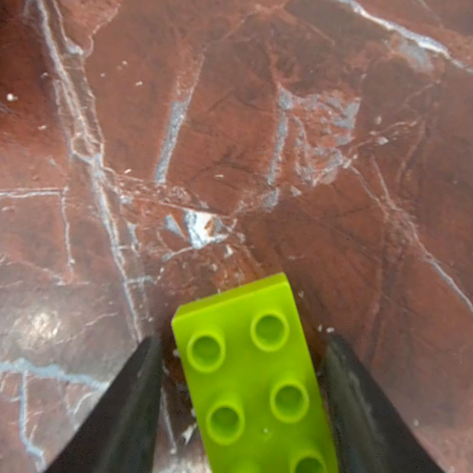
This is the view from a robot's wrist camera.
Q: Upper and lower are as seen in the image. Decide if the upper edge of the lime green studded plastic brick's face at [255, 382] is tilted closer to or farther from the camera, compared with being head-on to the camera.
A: closer to the camera
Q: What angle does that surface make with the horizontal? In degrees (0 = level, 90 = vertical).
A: 2 deg
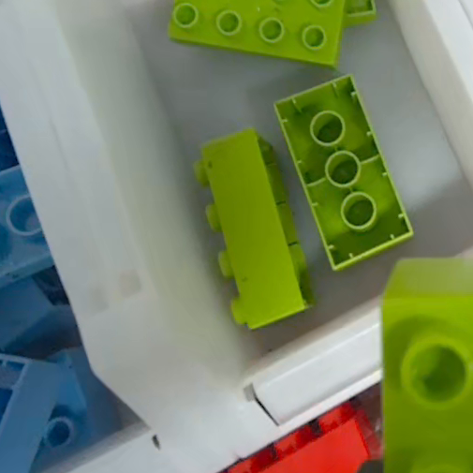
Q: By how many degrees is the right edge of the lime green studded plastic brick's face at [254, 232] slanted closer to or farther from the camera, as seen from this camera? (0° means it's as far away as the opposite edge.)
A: closer to the camera by 14 deg
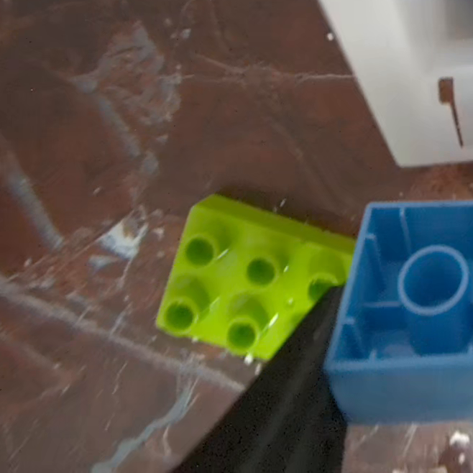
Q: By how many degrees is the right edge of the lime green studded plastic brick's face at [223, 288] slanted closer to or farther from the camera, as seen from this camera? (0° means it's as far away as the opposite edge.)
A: closer to the camera by 28 deg
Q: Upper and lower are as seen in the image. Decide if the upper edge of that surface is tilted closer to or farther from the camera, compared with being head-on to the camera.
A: closer to the camera
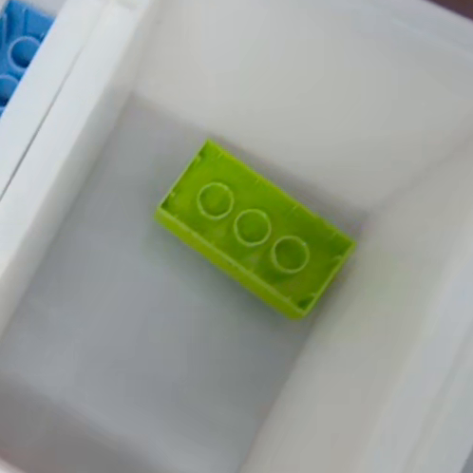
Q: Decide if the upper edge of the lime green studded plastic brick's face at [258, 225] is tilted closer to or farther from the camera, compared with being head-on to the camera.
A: farther from the camera
